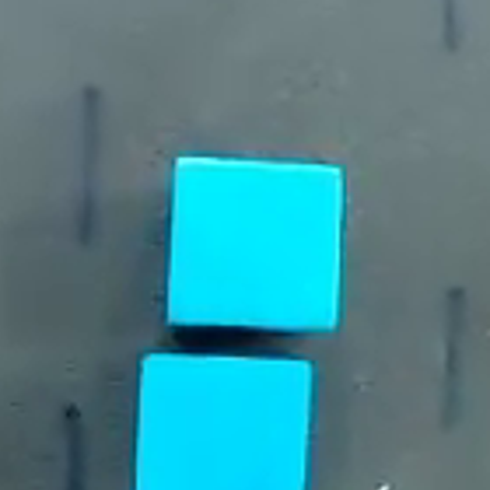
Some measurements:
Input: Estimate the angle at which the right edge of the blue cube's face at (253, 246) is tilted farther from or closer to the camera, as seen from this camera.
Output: farther by 5°
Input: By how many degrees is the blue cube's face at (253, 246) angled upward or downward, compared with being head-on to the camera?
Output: up by 8°
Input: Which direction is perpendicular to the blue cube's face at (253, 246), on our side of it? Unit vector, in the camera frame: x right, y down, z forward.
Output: [0.07, -0.14, -0.99]
